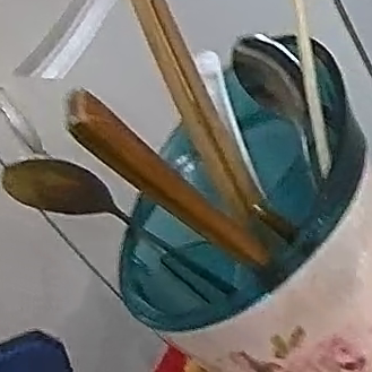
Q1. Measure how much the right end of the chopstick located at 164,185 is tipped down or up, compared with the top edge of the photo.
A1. 39° down

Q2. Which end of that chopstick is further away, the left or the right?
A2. right

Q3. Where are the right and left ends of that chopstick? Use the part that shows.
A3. 269,265 and 63,100

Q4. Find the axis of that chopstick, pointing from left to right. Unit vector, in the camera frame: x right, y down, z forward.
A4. [0.54, 0.41, 0.73]

